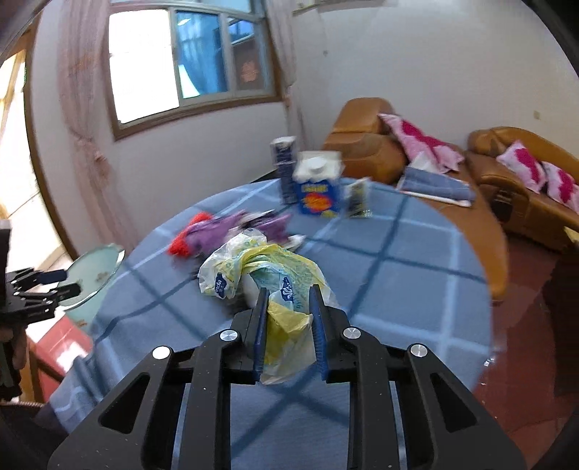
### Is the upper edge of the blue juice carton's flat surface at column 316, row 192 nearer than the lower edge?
Yes

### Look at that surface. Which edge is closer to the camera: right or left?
The right edge

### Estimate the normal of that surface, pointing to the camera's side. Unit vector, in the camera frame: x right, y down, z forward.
x=-0.34, y=0.53, z=-0.78

